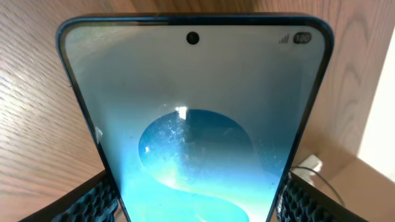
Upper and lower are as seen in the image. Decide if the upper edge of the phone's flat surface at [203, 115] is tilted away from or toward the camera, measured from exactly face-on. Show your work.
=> Normal (right, down, forward): [-0.06, 0.50, -0.86]
Result: Toward.
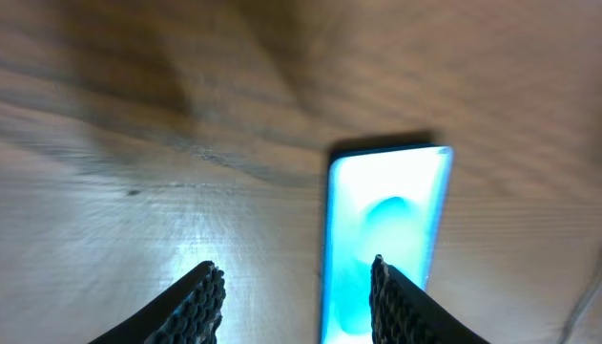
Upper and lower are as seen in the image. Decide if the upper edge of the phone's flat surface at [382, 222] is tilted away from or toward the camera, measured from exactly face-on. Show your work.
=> Normal (right, down, forward): [0.36, 0.33, -0.87]
Result: Toward.
